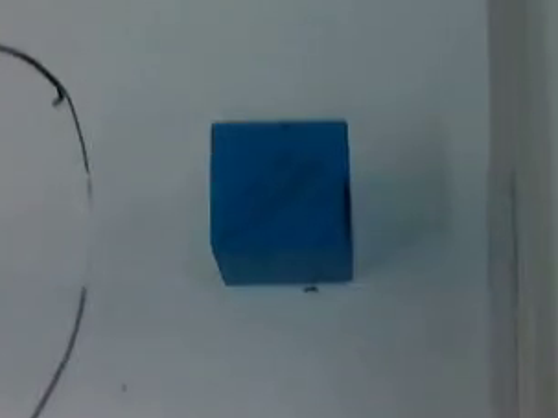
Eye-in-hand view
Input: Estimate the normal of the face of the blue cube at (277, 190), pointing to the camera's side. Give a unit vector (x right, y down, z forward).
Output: (-0.09, -0.33, -0.94)
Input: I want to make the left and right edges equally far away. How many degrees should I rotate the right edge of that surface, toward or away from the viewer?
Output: turn it away from the viewer by 5 degrees
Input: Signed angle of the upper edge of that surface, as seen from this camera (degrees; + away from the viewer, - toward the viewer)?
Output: 20
